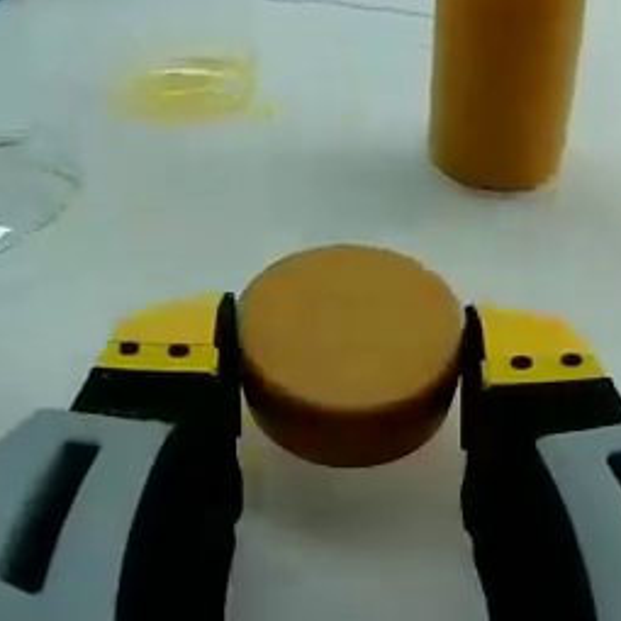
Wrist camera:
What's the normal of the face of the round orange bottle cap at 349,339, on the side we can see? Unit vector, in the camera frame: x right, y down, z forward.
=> (-0.03, -0.58, -0.81)
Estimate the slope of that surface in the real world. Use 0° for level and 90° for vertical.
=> 5 degrees
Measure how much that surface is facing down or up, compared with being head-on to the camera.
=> up by 32 degrees
